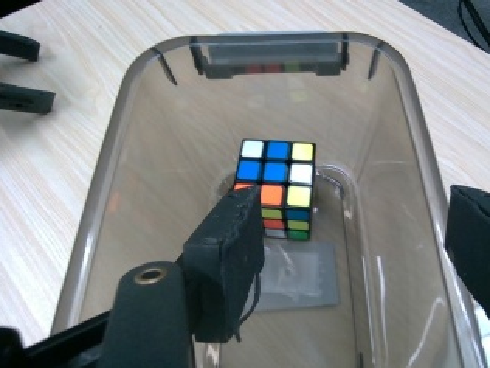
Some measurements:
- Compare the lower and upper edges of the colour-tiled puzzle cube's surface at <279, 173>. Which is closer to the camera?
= Lower.
